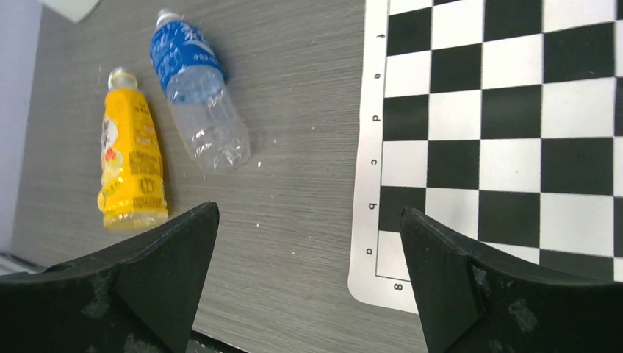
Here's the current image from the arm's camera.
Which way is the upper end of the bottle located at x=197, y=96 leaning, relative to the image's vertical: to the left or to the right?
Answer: Left
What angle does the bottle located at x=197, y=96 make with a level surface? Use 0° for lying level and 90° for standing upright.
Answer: 2°
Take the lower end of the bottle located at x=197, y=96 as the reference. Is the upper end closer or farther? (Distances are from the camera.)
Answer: Farther
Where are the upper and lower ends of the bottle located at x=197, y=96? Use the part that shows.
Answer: x=162, y=9 and x=226, y=170
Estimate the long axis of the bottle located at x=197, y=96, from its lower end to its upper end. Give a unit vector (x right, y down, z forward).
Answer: x=-0.42, y=-0.86, z=0.28
